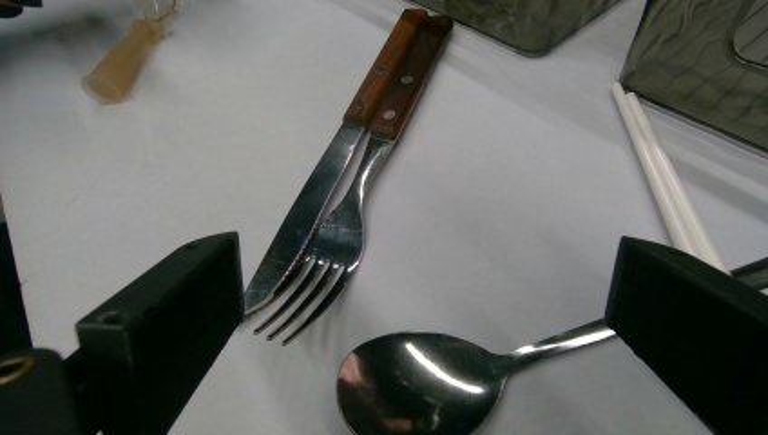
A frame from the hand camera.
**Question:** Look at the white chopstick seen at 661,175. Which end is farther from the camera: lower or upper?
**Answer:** the upper end

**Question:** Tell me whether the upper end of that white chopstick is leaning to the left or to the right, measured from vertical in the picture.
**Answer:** to the left

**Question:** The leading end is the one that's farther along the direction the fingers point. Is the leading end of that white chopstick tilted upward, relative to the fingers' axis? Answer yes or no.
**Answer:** yes

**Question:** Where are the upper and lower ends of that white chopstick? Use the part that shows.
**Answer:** 618,82 and 707,275

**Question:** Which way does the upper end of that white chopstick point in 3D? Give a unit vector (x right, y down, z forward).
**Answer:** [0.05, -0.82, 0.57]

